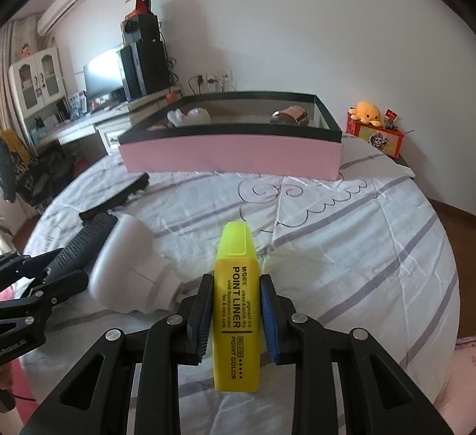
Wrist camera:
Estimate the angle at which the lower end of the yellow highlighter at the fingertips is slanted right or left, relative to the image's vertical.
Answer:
1 degree right
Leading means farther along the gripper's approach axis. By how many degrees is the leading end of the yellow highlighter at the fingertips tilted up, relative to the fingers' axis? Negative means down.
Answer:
44
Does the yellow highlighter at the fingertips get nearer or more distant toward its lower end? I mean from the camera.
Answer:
nearer
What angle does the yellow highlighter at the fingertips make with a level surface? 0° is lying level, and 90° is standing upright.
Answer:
13 degrees
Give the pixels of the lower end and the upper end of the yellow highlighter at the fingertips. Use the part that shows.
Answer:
(237, 392) and (234, 221)
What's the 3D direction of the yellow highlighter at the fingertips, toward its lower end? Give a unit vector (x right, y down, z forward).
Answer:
[0.02, 0.83, -0.56]
